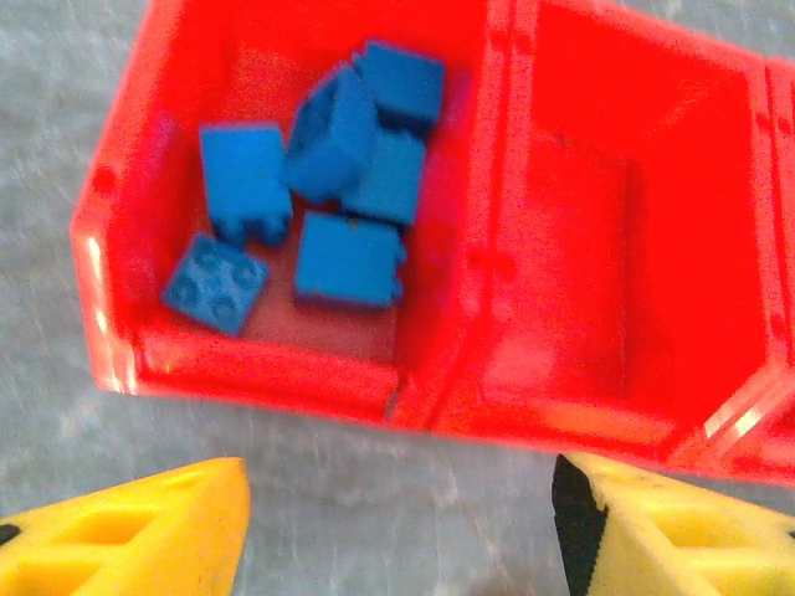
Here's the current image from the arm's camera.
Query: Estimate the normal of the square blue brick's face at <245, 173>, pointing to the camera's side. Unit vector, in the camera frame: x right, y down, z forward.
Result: [0.21, -0.21, -0.95]
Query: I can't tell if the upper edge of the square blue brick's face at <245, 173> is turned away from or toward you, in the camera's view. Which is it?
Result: Away from me.
